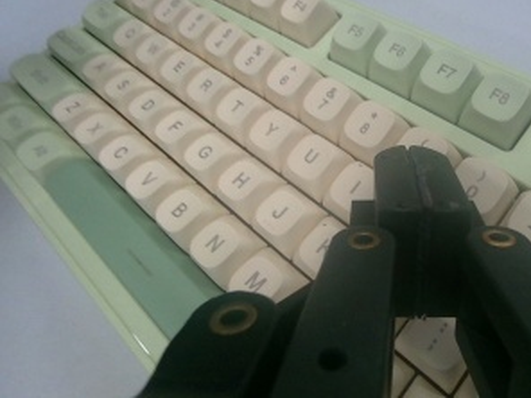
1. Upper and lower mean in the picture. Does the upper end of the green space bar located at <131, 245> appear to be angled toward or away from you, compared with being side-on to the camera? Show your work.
Ends: upper <61, 164>; lower <195, 317>
Axis, lower to upper (right, down, forward): [-0.62, -0.52, 0.58]
Result: Away
